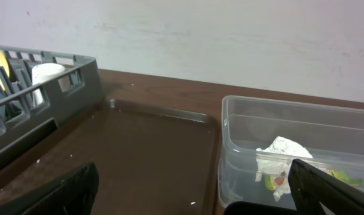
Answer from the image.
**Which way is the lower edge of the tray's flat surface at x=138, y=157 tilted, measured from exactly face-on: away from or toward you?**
Toward

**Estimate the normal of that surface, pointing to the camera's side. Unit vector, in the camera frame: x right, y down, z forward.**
x=0.02, y=-0.85, z=-0.52

